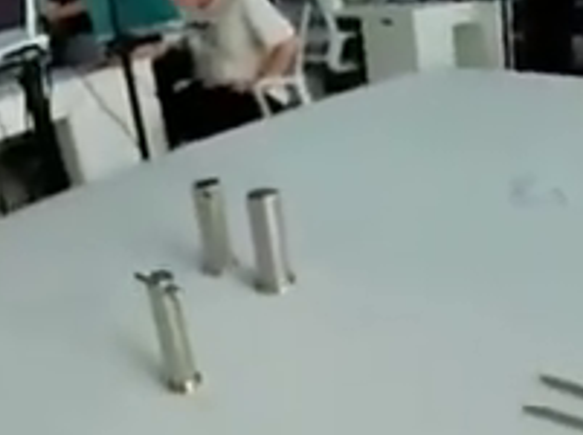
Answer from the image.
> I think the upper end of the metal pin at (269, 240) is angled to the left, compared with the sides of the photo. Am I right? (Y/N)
Y
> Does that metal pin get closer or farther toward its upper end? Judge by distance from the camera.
Closer.
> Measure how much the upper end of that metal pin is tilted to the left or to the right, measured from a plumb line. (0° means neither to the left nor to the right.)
0°.
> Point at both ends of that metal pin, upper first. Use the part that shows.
(261, 189) and (276, 292)
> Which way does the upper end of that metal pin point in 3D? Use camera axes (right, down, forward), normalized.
(-0.12, -0.93, -0.35)
